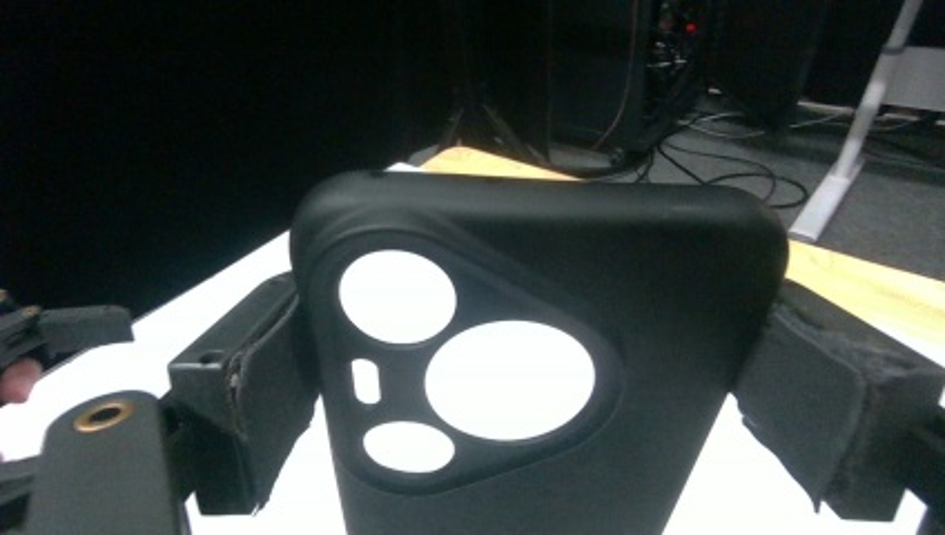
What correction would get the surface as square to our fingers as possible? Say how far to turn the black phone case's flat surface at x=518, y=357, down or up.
turn it 8° up
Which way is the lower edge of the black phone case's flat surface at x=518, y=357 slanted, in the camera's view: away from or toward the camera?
away
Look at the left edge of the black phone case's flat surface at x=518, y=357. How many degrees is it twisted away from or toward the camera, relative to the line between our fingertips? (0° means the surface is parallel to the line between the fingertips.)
0°
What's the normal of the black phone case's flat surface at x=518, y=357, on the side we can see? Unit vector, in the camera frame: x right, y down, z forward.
x=0.00, y=0.43, z=-0.91
